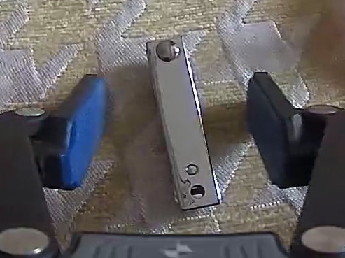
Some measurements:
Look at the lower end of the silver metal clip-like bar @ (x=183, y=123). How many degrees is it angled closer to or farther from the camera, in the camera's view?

15 degrees closer

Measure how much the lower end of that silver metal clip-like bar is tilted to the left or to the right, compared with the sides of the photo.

12 degrees right

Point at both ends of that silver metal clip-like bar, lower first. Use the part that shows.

(x=201, y=208) and (x=165, y=38)

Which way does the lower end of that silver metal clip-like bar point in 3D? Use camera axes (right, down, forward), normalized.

[0.19, 0.95, -0.25]

